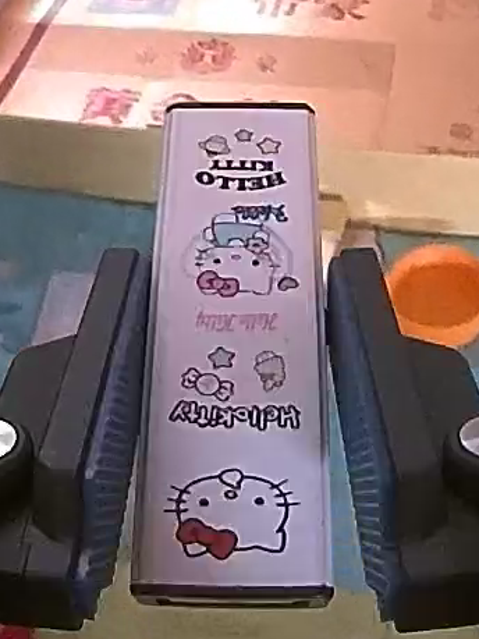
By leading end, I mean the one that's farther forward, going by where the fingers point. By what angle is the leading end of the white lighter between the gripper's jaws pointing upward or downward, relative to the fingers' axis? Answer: Up by 34°.
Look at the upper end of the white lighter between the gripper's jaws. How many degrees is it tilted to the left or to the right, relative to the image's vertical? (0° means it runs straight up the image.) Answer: Right by 2°.
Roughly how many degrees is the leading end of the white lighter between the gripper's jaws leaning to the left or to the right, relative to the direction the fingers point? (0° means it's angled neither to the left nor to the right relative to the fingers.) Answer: Right by 2°.
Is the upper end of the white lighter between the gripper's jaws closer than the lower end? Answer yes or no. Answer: No.
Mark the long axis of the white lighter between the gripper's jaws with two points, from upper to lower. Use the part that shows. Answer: (245, 101) and (227, 605)
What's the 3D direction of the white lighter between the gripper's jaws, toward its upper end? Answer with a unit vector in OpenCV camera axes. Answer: (0.03, -0.92, 0.39)
